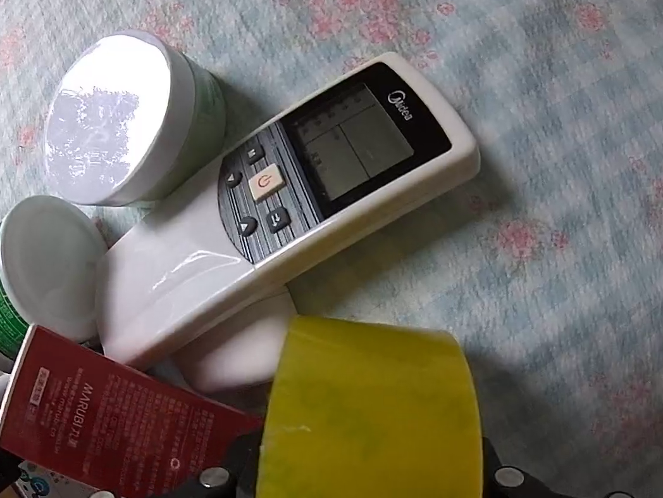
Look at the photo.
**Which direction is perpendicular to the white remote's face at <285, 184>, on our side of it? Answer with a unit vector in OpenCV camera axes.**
x=-0.28, y=-0.21, z=-0.94

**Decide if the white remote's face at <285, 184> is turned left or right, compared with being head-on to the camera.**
Left

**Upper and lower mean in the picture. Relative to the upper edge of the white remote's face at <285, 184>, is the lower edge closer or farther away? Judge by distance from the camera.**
Closer

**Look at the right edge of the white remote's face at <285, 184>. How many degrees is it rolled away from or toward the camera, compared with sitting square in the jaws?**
Toward by 13°

